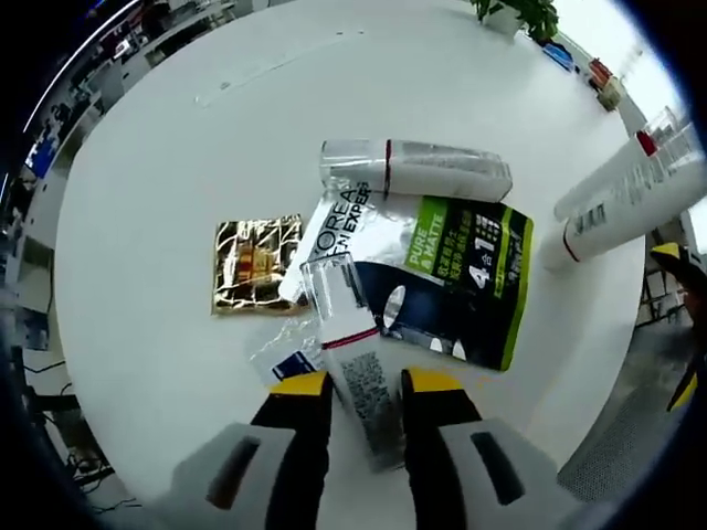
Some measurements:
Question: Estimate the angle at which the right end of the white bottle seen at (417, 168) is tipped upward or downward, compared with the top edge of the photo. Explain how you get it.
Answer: Ends: right (512, 186); left (320, 163)
Result: 7 degrees downward

